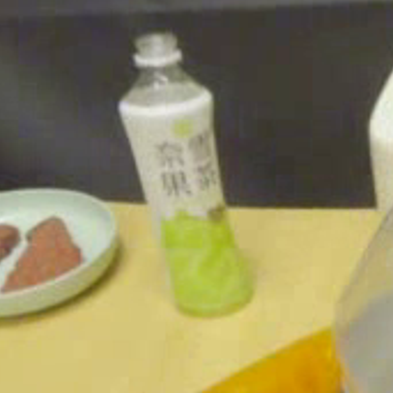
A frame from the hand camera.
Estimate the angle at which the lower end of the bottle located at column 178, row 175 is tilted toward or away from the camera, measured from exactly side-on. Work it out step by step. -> Ends: lower column 218, row 313; upper column 152, row 34
Axis, upper to lower (right, down, forward): x=0.18, y=0.93, z=0.33
Result: Away by 18 deg
